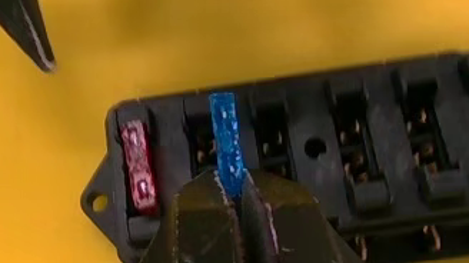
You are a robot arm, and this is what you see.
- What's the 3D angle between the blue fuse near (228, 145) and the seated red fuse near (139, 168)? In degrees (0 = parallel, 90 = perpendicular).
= 23 deg.
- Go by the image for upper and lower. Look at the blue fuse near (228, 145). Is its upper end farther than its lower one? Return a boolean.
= True
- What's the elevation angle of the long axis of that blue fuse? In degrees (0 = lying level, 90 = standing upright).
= 20 deg.
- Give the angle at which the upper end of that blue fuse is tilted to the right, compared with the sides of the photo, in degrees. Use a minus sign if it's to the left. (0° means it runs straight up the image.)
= -8
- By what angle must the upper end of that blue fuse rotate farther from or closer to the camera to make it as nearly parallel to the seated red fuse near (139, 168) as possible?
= Turn it 23 deg closer to the camera.
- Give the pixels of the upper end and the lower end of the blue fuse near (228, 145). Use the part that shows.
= (220, 91) and (236, 199)
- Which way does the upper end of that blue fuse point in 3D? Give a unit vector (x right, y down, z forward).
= [-0.12, -0.78, 0.62]
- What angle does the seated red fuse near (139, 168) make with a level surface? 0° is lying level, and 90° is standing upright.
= 3 deg.
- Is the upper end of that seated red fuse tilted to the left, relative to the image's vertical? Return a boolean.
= True
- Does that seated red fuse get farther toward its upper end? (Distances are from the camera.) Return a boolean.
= True
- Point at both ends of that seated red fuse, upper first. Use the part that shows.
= (131, 119) and (147, 216)
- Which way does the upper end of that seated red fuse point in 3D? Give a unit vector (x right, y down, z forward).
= [-0.20, -0.94, 0.26]
